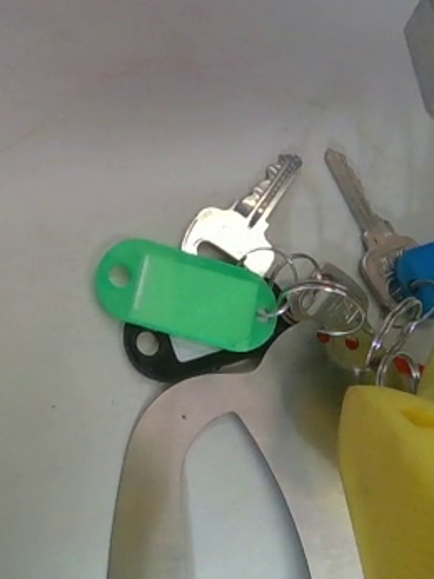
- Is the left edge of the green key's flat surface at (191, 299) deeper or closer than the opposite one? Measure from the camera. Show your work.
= Normal (right, down, forward): (0.32, -0.15, -0.94)
Result: closer
